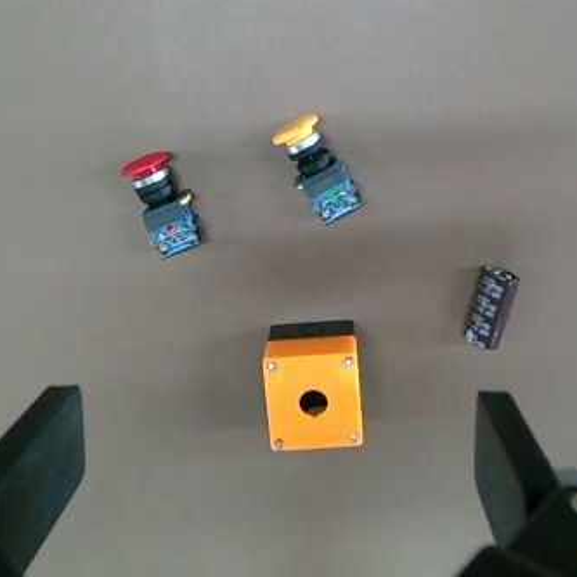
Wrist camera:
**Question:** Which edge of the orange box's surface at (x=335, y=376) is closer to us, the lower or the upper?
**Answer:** Upper.

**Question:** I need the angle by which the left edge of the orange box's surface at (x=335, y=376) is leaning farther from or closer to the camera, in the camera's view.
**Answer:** 0 deg.

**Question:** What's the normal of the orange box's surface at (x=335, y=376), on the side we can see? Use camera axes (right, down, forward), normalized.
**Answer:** (-0.06, 0.35, -0.93)

